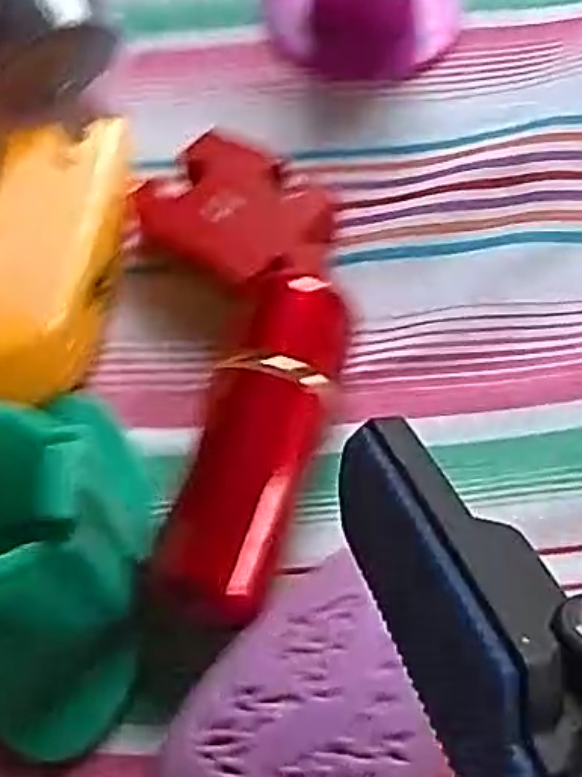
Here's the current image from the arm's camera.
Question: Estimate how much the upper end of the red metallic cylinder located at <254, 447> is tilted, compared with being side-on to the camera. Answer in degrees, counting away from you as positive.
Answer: 19

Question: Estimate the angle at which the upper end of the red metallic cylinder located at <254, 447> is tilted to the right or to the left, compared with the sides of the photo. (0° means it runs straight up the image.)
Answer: 20° right

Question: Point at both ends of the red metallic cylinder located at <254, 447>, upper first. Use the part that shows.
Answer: <313, 273> and <188, 618>

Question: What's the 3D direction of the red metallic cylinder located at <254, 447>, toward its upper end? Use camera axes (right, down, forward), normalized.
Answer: (0.29, -0.88, 0.38)

